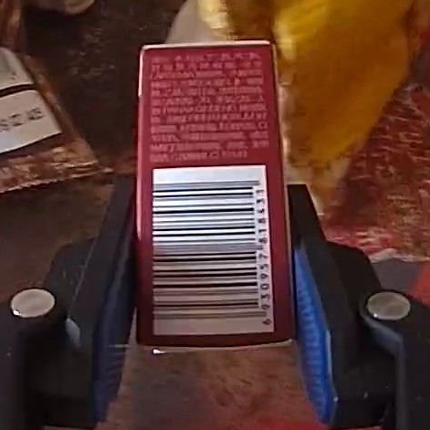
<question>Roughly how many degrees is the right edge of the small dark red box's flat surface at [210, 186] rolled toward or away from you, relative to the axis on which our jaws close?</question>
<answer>0 degrees</answer>
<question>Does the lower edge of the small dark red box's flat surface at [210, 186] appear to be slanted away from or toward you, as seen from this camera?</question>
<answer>Toward</answer>
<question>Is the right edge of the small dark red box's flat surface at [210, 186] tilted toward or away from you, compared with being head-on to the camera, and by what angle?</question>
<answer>1 degree away</answer>
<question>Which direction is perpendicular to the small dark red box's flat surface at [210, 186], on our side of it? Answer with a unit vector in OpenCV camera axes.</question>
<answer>x=0.02, y=-0.21, z=-0.98</answer>
